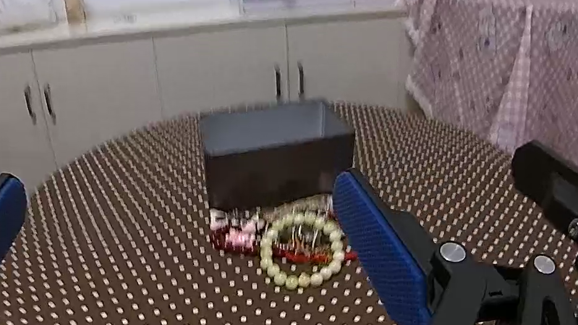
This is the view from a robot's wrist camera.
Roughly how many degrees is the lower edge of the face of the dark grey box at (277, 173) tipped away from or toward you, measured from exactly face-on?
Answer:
31° away from me
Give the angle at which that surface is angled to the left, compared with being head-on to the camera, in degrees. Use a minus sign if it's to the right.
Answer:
-17
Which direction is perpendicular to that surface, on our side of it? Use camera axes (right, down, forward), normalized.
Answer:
(0.28, 0.47, -0.84)
